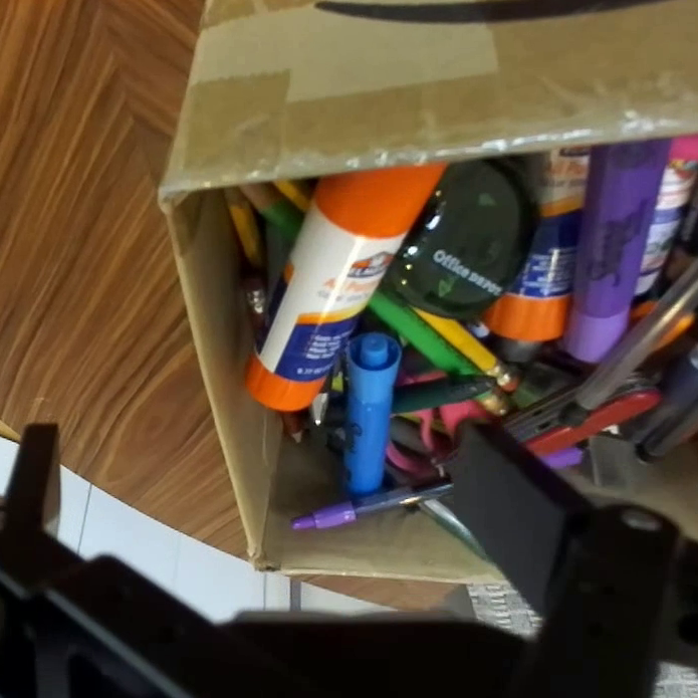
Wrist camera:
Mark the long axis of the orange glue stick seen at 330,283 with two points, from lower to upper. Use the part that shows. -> 274,411 and 391,144
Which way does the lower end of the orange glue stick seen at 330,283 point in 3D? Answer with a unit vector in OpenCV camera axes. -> (-0.33, 0.69, 0.64)
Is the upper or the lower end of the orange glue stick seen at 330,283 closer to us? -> the upper end
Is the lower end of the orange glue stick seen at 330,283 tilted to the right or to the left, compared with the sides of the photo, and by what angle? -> 24° to the left
